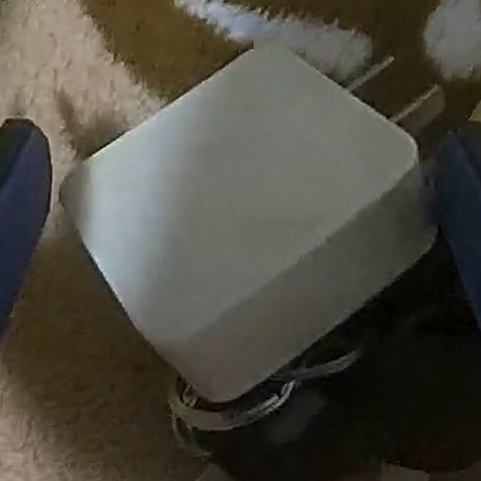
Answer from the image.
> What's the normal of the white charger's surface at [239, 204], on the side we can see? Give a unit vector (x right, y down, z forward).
(-0.27, -0.48, -0.83)
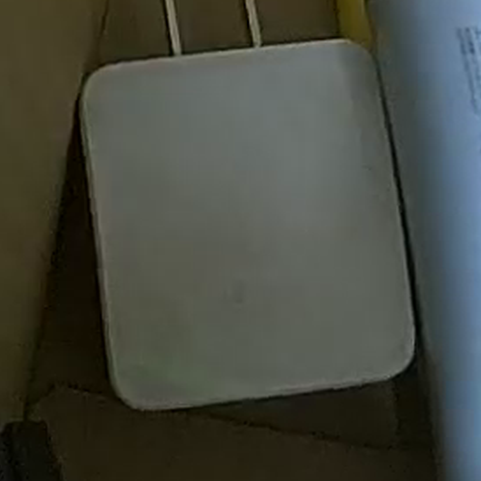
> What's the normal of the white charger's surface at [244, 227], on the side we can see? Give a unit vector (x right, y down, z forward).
(0.09, -0.12, -0.99)
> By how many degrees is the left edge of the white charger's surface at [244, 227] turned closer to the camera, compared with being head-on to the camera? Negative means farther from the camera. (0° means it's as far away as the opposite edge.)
5
